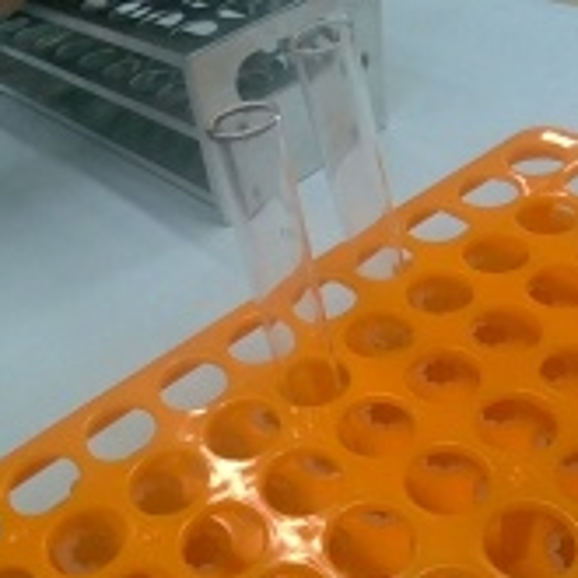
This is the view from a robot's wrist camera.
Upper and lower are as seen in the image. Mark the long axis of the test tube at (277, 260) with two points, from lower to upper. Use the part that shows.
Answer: (317, 404) and (235, 105)
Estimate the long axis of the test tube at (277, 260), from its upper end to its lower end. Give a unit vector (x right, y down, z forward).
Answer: [0.20, 0.72, 0.66]
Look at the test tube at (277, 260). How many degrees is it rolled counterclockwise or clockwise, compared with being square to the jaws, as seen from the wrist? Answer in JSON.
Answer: {"direction": "counterclockwise", "degrees": 15}
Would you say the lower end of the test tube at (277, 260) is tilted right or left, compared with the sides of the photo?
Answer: right
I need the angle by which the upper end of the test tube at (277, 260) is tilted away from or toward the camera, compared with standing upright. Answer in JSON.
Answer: {"direction": "toward", "degrees": 4}
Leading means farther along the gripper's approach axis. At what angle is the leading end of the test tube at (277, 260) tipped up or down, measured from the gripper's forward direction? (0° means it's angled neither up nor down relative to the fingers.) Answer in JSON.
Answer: {"direction": "down", "degrees": 56}
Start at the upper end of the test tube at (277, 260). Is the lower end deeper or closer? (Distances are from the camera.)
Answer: deeper
